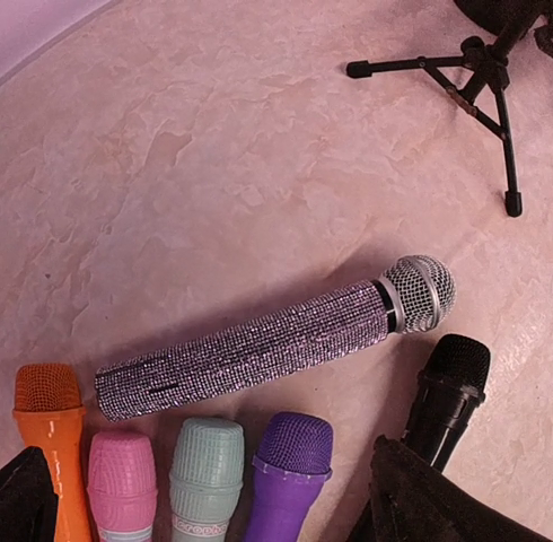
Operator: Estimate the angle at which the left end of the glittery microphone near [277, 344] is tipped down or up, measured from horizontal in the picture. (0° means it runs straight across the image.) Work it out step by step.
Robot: Ends: left [97, 397]; right [452, 279]
Result: 18 degrees down
